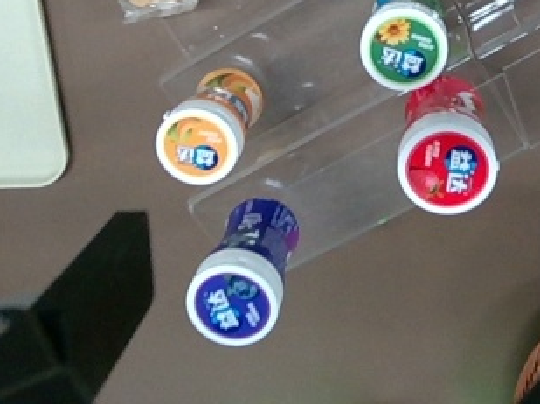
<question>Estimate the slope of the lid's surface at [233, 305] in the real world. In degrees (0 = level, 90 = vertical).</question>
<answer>2 degrees.</answer>
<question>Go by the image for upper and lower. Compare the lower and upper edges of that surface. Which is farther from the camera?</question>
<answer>Lower.</answer>
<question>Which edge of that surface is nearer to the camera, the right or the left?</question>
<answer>Right.</answer>
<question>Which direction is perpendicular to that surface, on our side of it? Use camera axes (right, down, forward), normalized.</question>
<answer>[-0.22, 0.46, -0.86]</answer>
